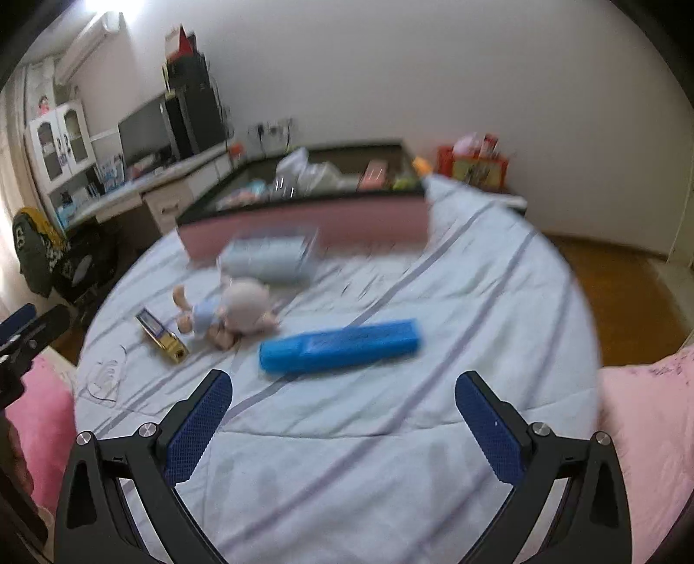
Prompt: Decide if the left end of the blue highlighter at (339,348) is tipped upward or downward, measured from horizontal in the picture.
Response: downward

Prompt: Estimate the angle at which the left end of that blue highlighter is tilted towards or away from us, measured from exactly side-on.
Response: 0 degrees

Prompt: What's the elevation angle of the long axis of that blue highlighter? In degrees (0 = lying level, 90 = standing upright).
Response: 2 degrees

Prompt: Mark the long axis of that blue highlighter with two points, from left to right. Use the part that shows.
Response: (259,360) and (419,334)

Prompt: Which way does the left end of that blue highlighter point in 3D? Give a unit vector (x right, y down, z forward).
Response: (-0.99, 0.15, -0.07)

